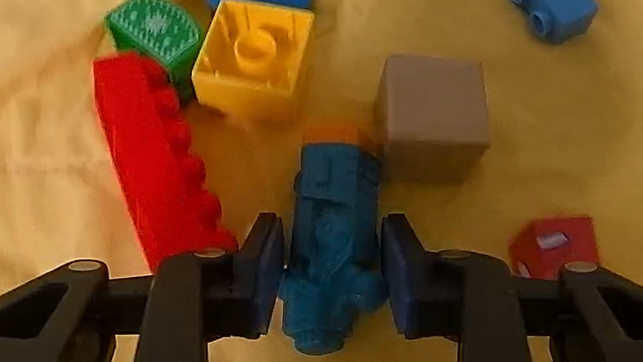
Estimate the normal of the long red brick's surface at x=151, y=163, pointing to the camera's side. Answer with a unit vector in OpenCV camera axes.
[0.11, -0.38, -0.92]
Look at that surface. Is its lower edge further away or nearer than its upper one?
nearer
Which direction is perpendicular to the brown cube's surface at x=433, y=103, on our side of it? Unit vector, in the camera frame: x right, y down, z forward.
[0.02, -0.37, -0.93]
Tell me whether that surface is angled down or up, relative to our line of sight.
up
